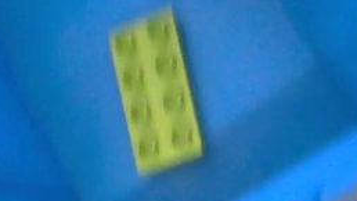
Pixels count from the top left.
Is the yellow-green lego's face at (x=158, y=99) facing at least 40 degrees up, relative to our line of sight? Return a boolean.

false

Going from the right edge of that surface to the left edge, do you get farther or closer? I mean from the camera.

farther

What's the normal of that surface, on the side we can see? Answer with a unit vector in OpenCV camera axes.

x=-0.30, y=-0.28, z=-0.91

